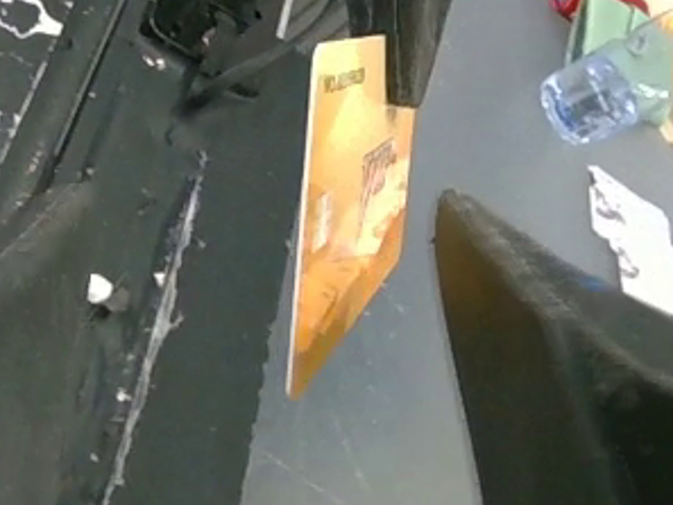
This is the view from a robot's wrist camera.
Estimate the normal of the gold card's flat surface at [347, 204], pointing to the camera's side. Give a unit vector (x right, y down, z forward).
(0.95, 0.16, -0.25)

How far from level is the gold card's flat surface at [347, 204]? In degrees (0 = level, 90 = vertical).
43 degrees

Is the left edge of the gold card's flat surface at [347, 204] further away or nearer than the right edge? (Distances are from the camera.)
nearer

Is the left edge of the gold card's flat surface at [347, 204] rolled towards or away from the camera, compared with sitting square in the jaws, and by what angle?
69 degrees towards the camera

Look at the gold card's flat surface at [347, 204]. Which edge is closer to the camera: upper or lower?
the upper edge

